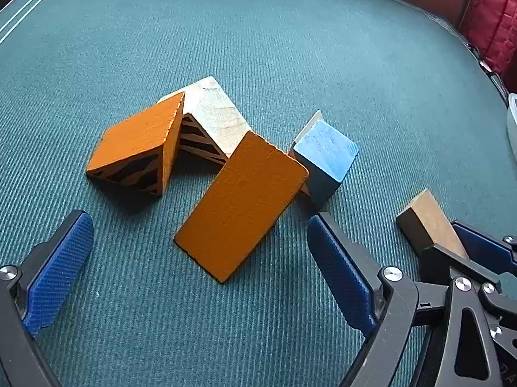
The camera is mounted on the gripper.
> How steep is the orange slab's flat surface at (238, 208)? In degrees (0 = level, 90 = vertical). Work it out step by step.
Normal (right, down, forward): (-0.22, 0.12, -0.97)
Up: (0.26, -0.45, -0.85)
Result: 44 deg.
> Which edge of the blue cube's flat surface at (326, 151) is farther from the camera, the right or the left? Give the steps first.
Normal (right, down, forward): (0.24, -0.48, -0.84)
Result: The right edge.
